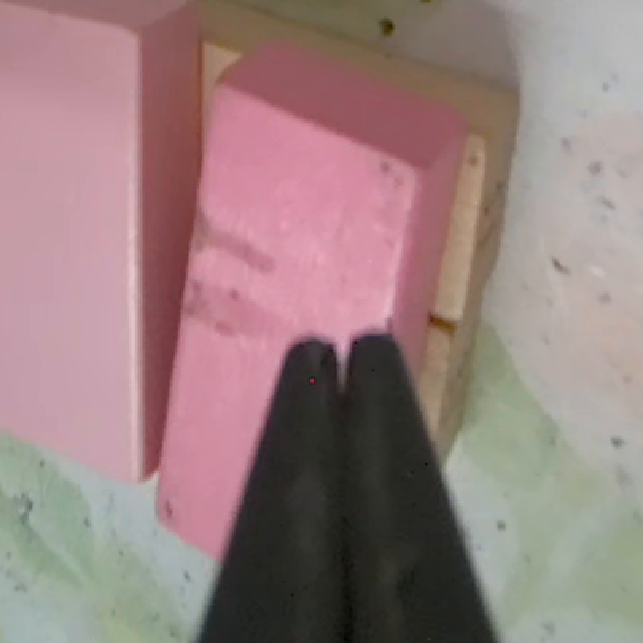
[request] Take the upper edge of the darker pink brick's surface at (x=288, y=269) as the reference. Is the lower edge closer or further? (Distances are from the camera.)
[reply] further
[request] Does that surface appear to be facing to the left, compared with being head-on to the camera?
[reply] yes
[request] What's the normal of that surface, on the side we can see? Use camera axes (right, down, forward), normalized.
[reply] (-0.45, 0.47, -0.76)
